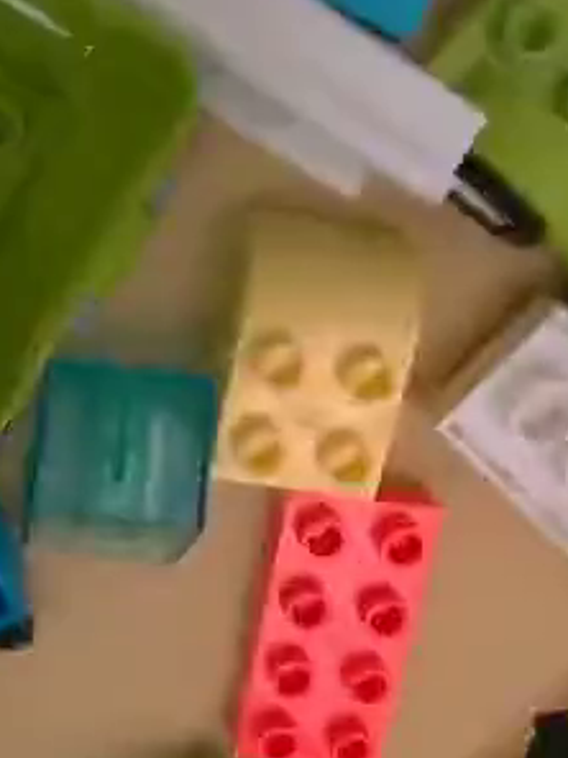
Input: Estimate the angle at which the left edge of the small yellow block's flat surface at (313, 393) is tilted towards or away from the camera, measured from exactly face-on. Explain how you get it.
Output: Normal (right, down, forward): (0.22, 0.25, -0.94)
Result: Towards the camera by 15°
